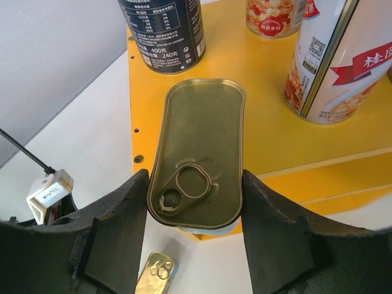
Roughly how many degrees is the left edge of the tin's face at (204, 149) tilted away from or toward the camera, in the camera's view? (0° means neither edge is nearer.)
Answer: Away by 4°.
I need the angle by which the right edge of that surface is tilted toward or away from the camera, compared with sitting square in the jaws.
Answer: Toward by 6°.
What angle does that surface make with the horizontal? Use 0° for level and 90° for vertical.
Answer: 2°.
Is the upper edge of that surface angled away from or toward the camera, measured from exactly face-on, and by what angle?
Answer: Away by 26°.
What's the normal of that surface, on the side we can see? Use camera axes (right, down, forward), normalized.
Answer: (-0.10, -0.44, -0.89)
